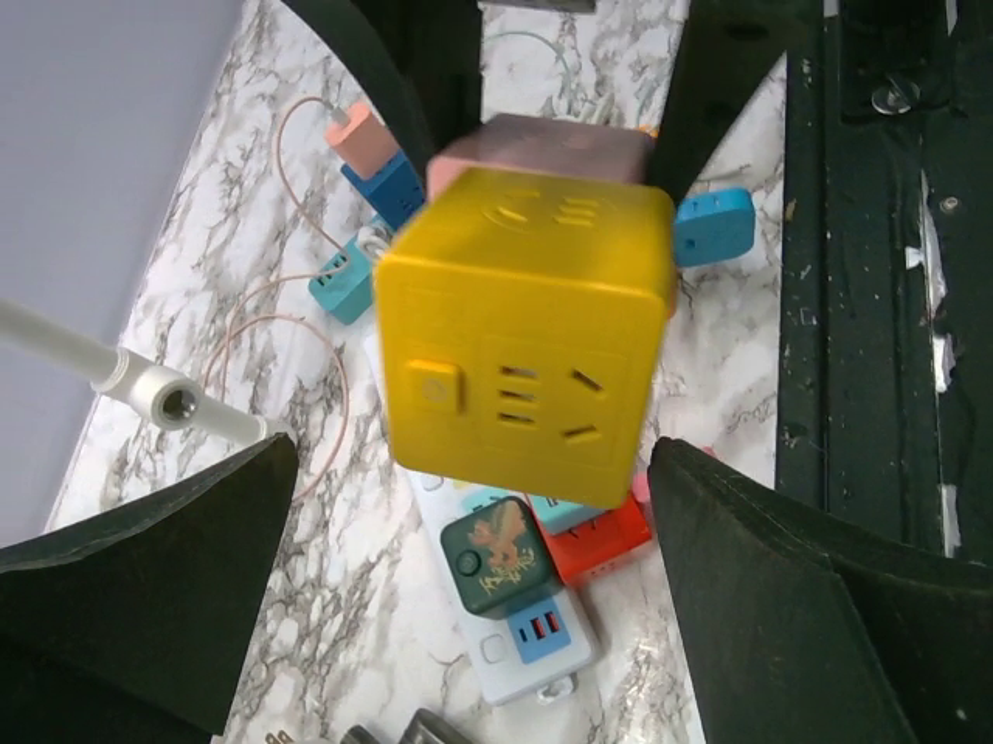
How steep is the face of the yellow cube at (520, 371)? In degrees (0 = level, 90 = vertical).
53°
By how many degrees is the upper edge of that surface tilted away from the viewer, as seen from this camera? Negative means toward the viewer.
-34
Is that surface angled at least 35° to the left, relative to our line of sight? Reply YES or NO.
NO
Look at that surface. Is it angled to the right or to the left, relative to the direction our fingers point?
to the left
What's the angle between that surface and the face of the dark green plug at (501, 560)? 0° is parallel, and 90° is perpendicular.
56°
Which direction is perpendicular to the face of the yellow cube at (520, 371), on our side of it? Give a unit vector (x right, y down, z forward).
[-0.24, 0.54, -0.80]
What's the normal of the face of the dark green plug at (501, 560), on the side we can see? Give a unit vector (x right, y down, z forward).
[-0.26, -0.40, -0.88]
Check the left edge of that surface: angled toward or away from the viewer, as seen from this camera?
away from the viewer
